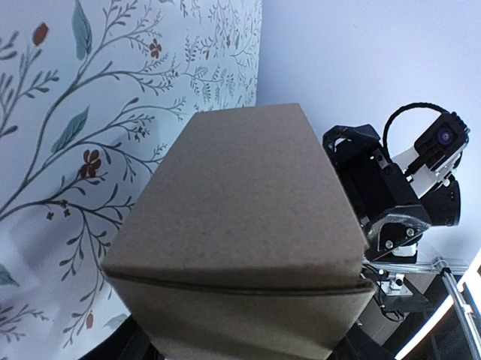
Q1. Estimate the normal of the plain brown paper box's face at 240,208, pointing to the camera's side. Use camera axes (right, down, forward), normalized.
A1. x=-0.09, y=-0.84, z=-0.53

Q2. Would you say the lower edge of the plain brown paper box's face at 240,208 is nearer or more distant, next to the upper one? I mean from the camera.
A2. Nearer.

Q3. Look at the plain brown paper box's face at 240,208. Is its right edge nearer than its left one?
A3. Yes.

